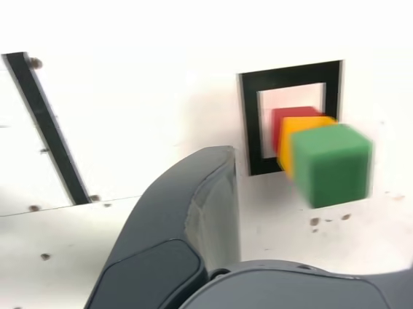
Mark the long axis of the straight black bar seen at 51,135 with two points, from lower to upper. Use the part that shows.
82,205 and 13,53
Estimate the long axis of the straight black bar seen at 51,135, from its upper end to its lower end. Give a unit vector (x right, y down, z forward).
x=0.16, y=0.90, z=0.40
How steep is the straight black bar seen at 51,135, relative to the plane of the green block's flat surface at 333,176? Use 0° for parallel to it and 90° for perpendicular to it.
1 degree
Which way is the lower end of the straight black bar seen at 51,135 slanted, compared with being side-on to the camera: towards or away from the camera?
away
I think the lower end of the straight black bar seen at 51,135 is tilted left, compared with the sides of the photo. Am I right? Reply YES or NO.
NO
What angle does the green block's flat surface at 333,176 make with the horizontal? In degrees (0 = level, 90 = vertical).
1 degree
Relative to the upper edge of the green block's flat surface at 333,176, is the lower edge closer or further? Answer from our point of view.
further
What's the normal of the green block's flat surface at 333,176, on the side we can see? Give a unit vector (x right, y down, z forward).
x=0.04, y=0.41, z=-0.91
